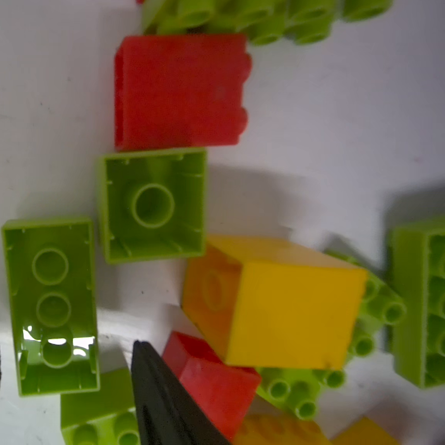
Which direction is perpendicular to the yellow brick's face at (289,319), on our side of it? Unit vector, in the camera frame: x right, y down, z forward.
(0.53, 0.22, -0.82)
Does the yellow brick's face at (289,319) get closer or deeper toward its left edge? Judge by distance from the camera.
closer
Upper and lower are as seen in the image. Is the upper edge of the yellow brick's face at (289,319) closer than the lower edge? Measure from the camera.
yes
